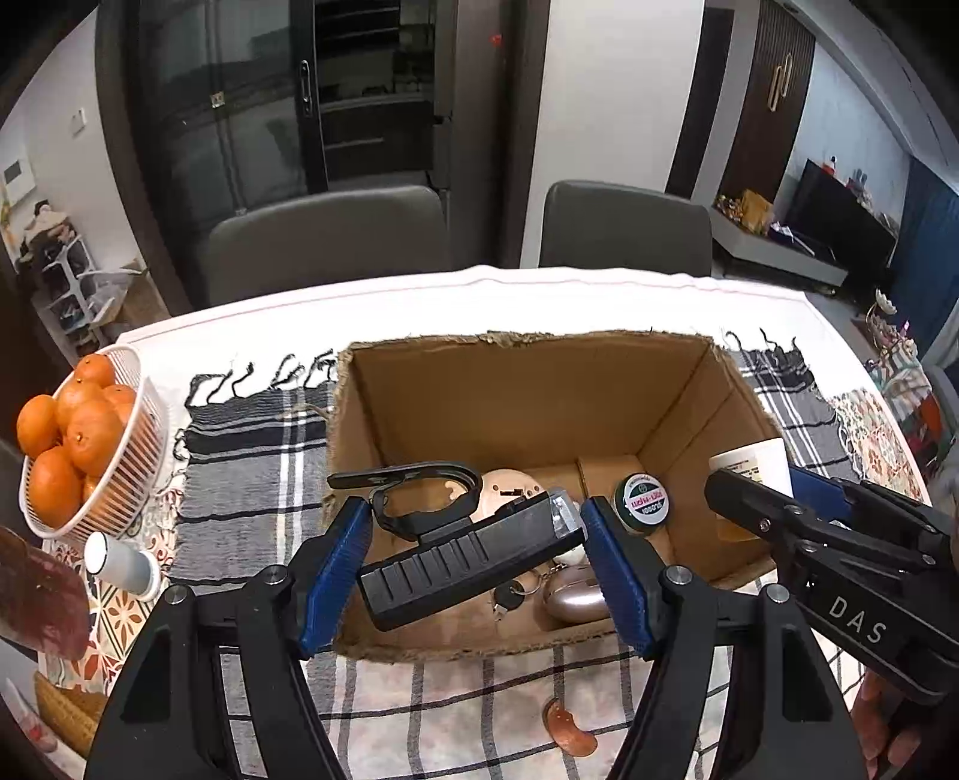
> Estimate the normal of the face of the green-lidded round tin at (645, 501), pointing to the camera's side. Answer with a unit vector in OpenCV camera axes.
(0.15, -0.59, -0.79)
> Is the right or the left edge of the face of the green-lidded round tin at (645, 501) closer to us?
Left
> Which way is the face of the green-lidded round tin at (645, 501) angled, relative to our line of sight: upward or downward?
Up
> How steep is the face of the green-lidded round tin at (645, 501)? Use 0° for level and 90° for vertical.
6°
